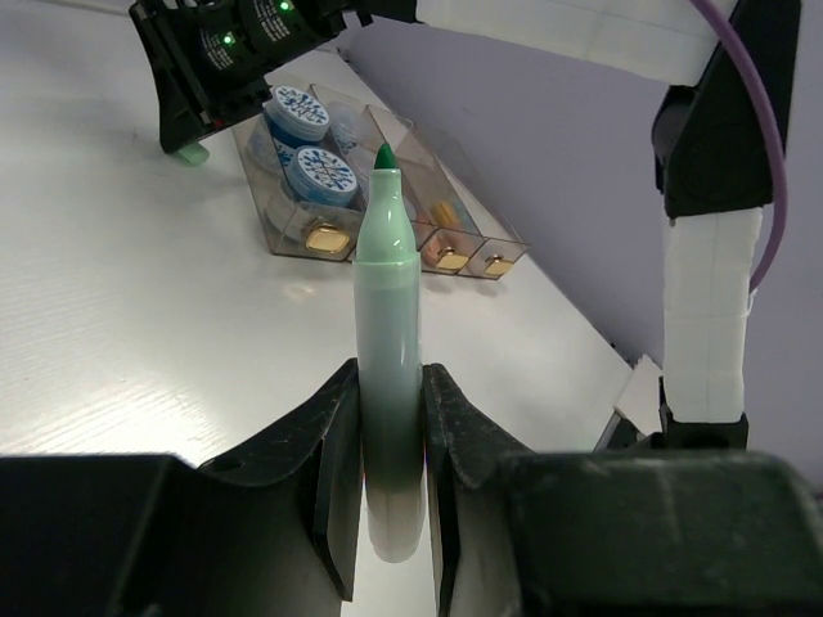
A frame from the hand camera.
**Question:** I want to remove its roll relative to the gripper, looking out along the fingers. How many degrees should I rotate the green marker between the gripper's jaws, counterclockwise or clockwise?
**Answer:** turn it clockwise by 1 degree

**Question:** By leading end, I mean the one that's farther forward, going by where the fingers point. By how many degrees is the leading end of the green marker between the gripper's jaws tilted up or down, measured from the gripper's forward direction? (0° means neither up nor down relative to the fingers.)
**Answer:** up by 53 degrees

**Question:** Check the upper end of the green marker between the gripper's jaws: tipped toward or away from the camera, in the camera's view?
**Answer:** toward

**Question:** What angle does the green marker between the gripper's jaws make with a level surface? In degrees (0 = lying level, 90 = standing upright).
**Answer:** 45 degrees

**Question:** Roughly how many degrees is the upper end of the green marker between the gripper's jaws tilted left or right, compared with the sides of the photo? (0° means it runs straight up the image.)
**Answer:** left by 2 degrees

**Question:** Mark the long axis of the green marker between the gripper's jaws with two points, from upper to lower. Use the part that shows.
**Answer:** (381, 144) and (396, 562)

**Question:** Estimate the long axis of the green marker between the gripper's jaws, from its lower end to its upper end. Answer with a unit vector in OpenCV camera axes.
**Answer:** (-0.02, -0.97, -0.22)

